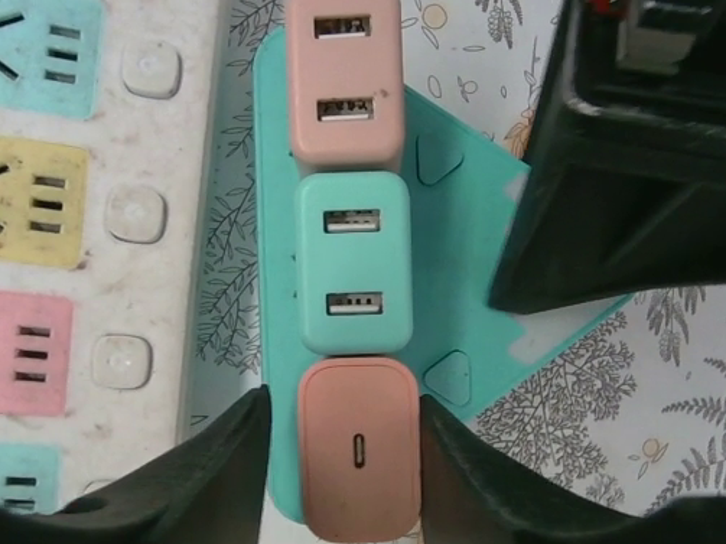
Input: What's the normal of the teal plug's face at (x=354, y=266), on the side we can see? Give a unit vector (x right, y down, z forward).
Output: (0.05, -0.09, -0.99)
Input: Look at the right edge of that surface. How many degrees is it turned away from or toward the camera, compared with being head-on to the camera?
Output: 2 degrees away from the camera
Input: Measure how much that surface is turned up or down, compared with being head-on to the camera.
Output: 6 degrees up
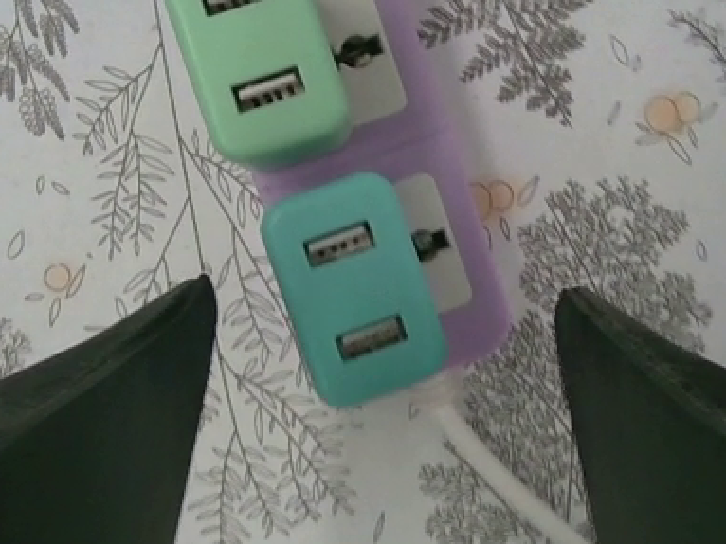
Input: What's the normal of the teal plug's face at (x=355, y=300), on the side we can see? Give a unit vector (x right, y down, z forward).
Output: (0.05, 0.21, -0.98)
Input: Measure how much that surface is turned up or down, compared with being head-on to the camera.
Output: 14 degrees down
